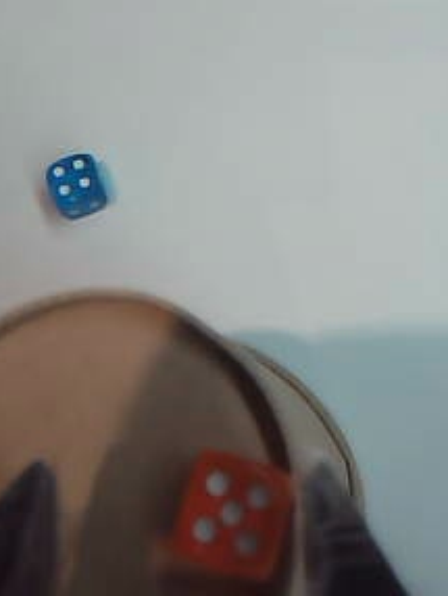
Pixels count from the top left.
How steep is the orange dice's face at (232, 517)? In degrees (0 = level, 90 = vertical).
1°
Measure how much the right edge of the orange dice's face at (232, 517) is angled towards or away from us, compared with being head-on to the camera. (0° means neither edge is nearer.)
6° towards
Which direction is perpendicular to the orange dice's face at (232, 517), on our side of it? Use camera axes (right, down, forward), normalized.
x=-0.11, y=-0.22, z=-0.97
